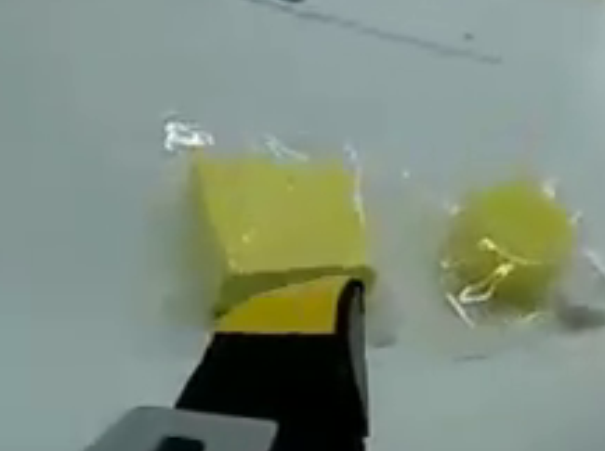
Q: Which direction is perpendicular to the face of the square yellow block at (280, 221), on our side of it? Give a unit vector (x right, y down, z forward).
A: [0.30, -0.62, -0.73]
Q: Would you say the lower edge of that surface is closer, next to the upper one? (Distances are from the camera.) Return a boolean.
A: True
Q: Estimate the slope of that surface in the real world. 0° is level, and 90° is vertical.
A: 1 degree.
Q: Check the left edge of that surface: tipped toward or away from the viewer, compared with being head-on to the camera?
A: Toward.
